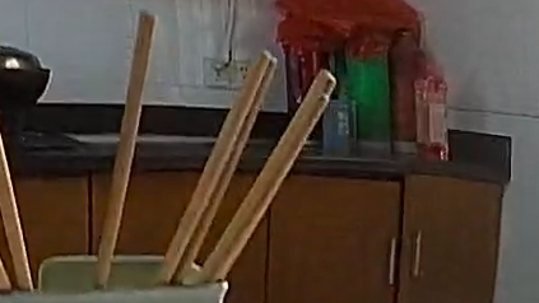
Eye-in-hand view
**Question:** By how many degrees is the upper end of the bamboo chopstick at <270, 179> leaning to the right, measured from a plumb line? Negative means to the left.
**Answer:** 29

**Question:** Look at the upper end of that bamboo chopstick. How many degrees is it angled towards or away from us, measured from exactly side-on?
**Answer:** towards us by 5 degrees

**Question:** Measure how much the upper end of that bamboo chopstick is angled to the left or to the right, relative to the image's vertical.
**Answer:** to the right by 30 degrees

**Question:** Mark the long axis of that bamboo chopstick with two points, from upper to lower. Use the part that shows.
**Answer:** <330, 73> and <206, 284>

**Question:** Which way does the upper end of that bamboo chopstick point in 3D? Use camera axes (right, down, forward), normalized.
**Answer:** x=0.52, y=-0.85, z=-0.05

